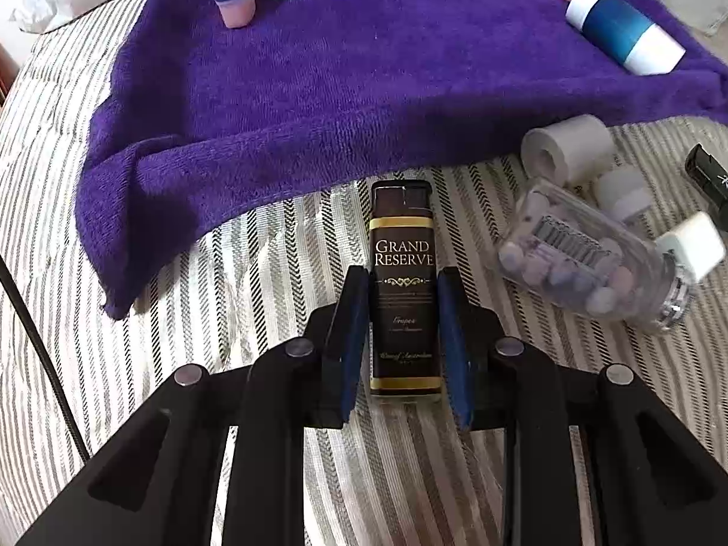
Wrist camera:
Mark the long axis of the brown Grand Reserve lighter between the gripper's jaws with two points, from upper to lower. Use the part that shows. (x=400, y=180) and (x=408, y=397)
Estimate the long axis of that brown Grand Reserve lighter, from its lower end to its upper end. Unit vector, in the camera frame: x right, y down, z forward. x=0.00, y=-0.98, z=0.21
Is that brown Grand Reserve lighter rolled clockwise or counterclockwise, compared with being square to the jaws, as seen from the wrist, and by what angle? 3 deg counterclockwise.
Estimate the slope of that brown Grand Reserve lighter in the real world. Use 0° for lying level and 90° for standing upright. 1 deg.
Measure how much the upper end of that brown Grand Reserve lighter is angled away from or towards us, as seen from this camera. 11 deg away from us.
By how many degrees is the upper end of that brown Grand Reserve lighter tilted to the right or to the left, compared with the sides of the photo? 2 deg to the left.
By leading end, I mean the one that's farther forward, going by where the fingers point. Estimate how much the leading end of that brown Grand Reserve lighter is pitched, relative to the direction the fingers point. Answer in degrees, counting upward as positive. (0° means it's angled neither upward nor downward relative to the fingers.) 49
